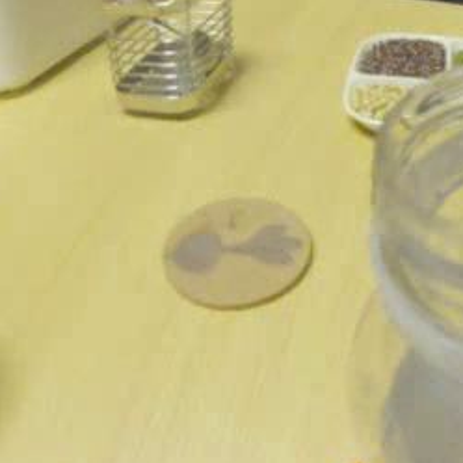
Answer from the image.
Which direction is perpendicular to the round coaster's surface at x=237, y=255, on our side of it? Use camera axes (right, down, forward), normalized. x=-0.19, y=-0.68, z=-0.70
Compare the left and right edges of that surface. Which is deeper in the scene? the left edge
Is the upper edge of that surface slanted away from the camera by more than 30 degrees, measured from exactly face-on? yes
